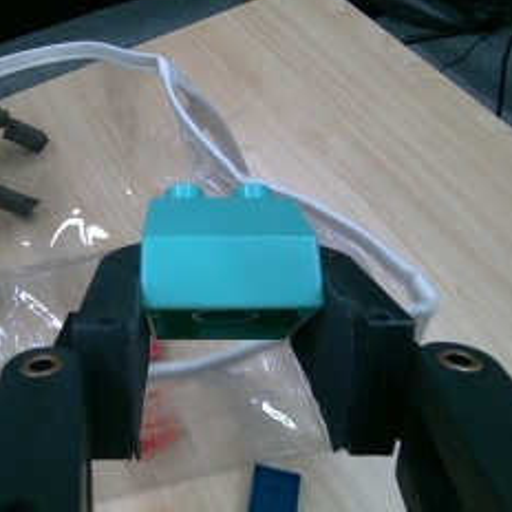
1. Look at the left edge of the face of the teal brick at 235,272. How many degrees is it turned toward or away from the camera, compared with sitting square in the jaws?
1 degree away
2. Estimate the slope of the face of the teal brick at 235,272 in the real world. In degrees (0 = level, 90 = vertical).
17 degrees
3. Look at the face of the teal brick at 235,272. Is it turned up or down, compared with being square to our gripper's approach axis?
Up
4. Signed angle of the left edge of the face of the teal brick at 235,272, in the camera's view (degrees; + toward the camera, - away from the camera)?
5
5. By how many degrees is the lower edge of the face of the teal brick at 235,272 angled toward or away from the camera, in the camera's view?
11 degrees toward
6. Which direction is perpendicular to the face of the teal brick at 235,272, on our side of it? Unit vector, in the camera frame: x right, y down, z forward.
(0.13, -0.22, -0.97)
